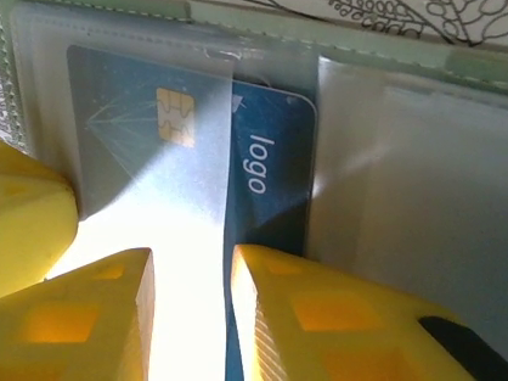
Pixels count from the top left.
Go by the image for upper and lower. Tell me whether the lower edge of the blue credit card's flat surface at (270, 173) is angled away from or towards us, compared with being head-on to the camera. Away.
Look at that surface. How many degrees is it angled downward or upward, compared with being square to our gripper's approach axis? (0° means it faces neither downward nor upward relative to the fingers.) Up by 4°.
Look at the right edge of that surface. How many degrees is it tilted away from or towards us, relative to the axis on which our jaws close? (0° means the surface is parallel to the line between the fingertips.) Towards by 32°.
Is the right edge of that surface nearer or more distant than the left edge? Nearer.
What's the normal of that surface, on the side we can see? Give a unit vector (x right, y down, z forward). x=-0.42, y=0.48, z=-0.77
